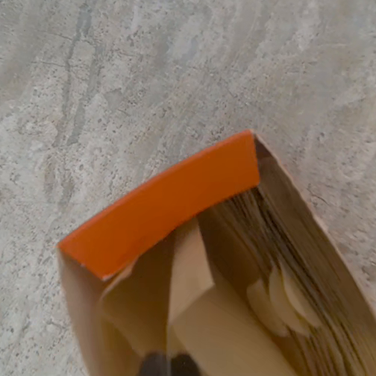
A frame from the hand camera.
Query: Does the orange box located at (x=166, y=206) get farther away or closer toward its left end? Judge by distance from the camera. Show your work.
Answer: Ends: left (x=68, y=267); right (x=260, y=148)
Axis, right to left (right, down, forward): (-0.86, 0.49, 0.14)
Result: Farther away.
